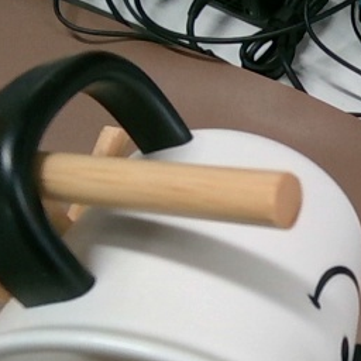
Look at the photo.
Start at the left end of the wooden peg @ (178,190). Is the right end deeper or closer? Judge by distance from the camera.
closer
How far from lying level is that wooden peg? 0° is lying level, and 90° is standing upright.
18 degrees
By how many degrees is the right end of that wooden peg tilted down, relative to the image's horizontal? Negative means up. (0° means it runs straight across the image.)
6
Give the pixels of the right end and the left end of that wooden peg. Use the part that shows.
(301,203) and (37,174)
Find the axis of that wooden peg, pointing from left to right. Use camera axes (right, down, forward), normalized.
x=0.80, y=0.08, z=-0.59
